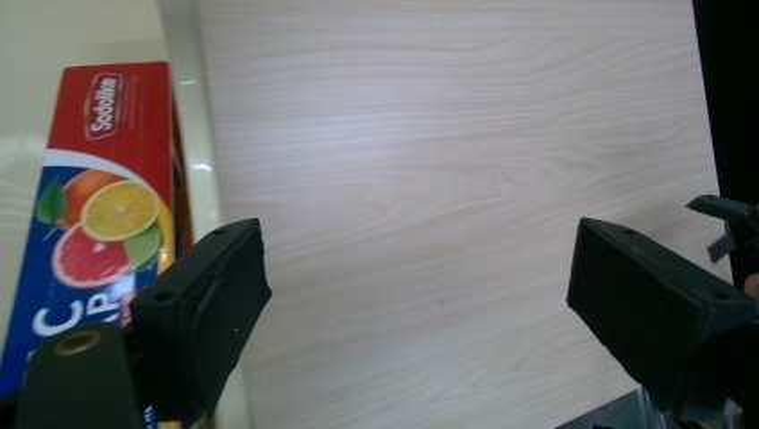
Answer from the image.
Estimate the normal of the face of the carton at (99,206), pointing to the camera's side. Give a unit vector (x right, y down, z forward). (0.13, -0.58, -0.81)
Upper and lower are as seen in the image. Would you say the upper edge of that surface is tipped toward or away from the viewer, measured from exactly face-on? Away.
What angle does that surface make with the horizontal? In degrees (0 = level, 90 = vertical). 35 degrees.
